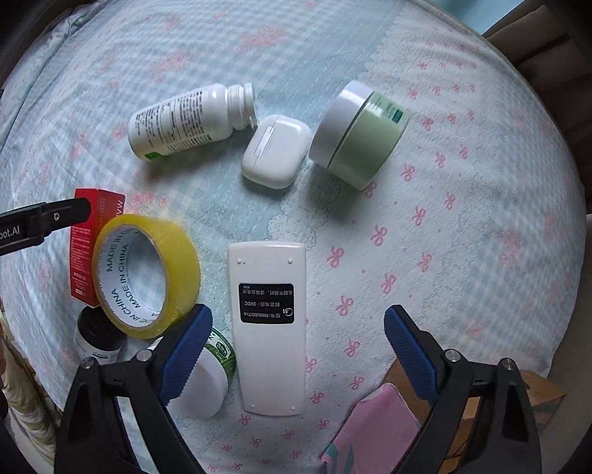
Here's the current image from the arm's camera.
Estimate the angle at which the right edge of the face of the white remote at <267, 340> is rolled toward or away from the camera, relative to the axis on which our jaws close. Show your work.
Normal (right, down, forward): (-0.01, 0.01, -1.00)
Line between the fingertips: (1.00, 0.00, 0.00)
Result: 0°
